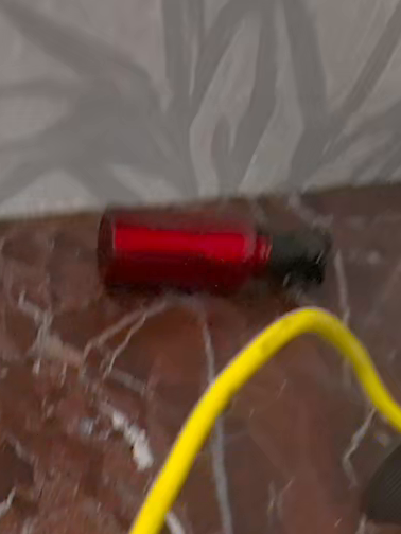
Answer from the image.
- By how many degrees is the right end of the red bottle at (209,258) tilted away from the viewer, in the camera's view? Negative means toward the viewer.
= 25
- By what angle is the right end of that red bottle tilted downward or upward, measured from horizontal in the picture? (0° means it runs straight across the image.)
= 0 degrees
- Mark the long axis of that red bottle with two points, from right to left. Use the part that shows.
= (327,258) and (98,258)
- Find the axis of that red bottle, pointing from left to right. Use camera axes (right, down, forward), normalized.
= [0.91, 0.03, 0.41]
